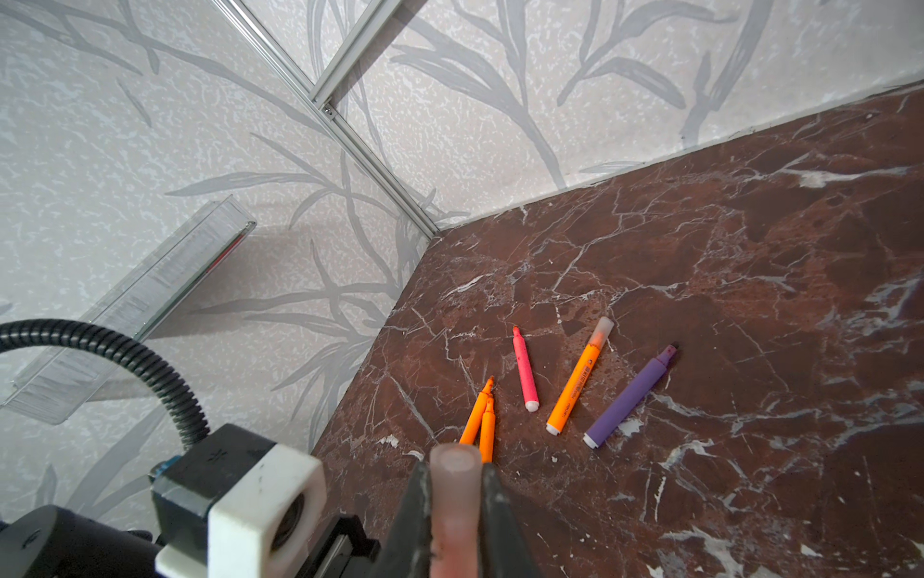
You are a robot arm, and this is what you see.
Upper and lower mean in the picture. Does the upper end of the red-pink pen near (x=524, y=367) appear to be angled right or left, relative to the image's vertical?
Left
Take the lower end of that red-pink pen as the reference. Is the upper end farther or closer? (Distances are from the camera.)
Farther
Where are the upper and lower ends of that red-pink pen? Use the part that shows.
(x=515, y=325) and (x=534, y=412)
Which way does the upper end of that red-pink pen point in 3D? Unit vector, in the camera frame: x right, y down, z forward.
(-0.04, -0.62, 0.78)
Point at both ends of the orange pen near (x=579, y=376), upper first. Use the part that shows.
(x=608, y=318) and (x=551, y=434)
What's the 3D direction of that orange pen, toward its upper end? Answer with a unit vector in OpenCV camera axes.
(0.54, -0.79, 0.29)
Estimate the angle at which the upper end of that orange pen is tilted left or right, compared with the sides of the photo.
Right by 26 degrees
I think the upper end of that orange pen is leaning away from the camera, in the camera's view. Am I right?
Yes
